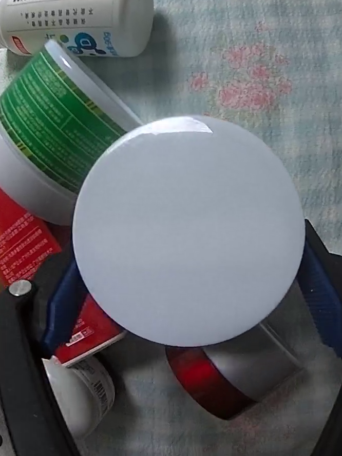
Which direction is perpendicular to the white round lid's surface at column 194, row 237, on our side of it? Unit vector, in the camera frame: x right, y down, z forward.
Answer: (-0.11, 0.09, -0.99)
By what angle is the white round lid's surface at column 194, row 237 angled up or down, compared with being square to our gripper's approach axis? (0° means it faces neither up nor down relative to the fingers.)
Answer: 25° up
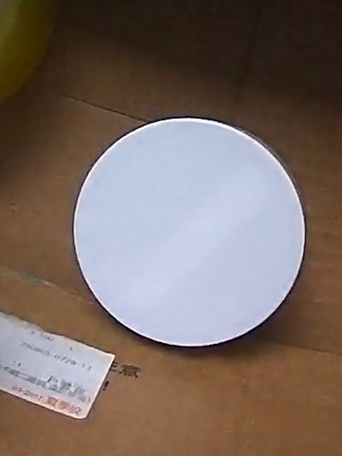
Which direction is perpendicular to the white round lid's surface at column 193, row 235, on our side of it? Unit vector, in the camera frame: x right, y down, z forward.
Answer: (-0.16, 0.14, -0.98)
